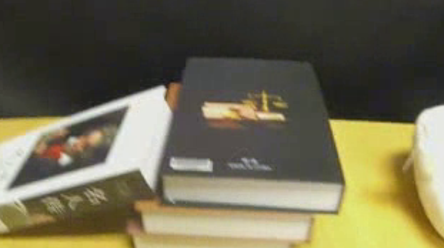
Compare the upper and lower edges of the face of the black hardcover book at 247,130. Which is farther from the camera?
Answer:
upper
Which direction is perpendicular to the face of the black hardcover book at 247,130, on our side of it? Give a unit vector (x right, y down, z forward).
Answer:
(0.02, -0.85, -0.53)
